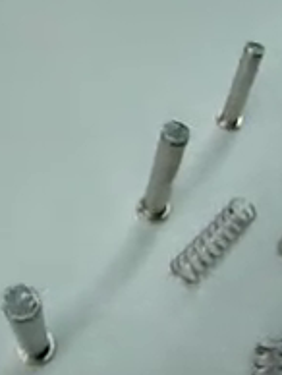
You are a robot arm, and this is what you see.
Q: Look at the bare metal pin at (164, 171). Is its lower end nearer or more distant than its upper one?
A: More distant.
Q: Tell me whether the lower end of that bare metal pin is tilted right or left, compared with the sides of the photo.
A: Left.
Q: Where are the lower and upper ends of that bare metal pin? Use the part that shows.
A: (149, 220) and (177, 121)
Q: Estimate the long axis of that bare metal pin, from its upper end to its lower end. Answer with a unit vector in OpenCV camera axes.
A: x=-0.13, y=0.59, z=0.80
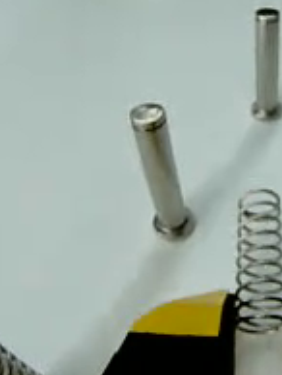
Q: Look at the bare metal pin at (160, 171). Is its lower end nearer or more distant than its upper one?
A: More distant.
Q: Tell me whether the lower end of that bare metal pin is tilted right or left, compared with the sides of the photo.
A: Right.
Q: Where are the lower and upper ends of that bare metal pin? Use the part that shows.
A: (178, 238) and (144, 103)
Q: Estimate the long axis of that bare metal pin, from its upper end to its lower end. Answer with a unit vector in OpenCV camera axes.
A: x=0.20, y=0.66, z=0.72
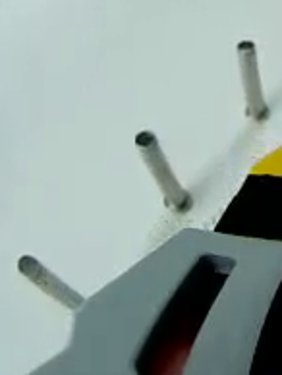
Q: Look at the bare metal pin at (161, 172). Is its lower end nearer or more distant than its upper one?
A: More distant.
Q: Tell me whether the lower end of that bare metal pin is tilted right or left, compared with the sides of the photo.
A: Right.
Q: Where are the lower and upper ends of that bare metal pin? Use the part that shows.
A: (184, 210) and (140, 133)
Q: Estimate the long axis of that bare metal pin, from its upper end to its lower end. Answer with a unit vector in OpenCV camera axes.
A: x=0.33, y=0.53, z=0.78
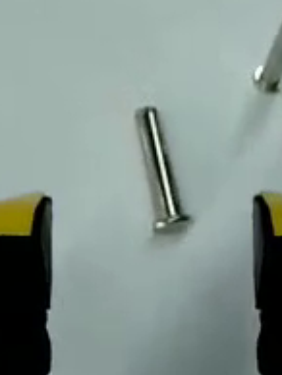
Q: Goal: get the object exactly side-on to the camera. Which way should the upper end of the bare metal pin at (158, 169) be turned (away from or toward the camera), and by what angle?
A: Turn it 27° toward the camera.
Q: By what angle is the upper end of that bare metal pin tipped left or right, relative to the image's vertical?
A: 13° left.
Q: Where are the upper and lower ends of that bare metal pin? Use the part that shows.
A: (144, 107) and (172, 230)
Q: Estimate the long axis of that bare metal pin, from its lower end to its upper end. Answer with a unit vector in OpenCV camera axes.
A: x=-0.17, y=-0.89, z=0.41
